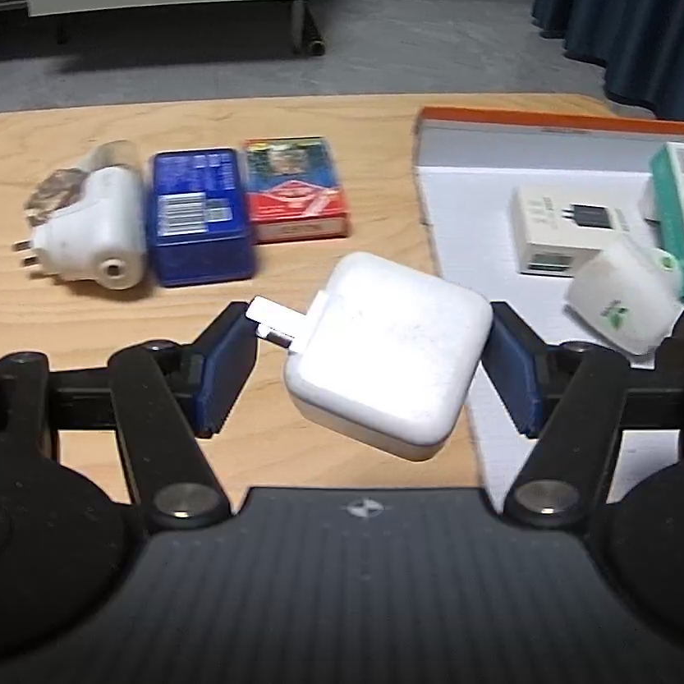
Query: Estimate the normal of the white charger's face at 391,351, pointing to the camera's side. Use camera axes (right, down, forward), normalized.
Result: x=-0.06, y=-0.40, z=-0.92
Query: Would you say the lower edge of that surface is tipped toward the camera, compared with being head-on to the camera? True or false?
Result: true
